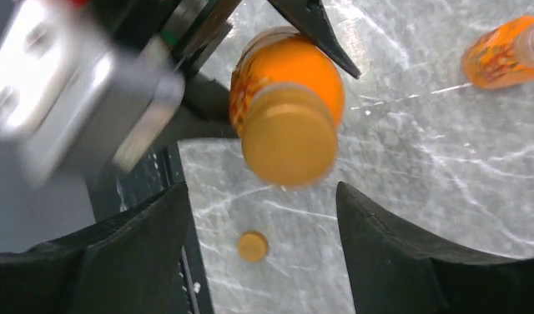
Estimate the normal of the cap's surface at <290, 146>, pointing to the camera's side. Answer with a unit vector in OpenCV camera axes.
[-0.08, 0.47, -0.88]

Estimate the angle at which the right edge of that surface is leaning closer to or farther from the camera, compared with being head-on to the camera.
closer by 1 deg

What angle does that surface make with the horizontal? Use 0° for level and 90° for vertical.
22 deg

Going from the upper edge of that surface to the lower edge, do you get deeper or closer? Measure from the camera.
deeper

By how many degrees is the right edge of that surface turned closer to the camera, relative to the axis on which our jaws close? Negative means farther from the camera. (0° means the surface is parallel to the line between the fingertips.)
3

